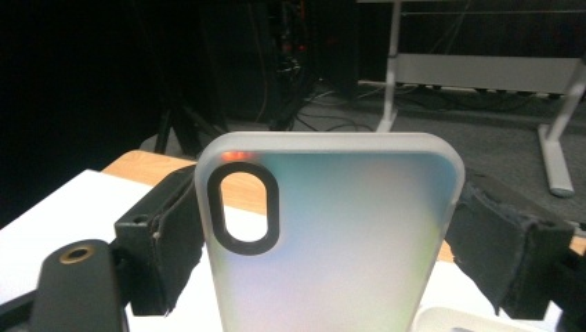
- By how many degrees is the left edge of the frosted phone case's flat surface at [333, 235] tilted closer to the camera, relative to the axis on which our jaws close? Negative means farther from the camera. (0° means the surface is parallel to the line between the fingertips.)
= 1
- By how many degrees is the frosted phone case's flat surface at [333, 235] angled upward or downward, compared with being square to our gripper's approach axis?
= 8 deg downward.
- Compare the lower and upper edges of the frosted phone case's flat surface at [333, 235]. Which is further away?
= The lower edge.
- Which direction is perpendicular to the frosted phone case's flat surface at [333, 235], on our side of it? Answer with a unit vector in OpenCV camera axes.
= x=0.02, y=0.44, z=-0.90
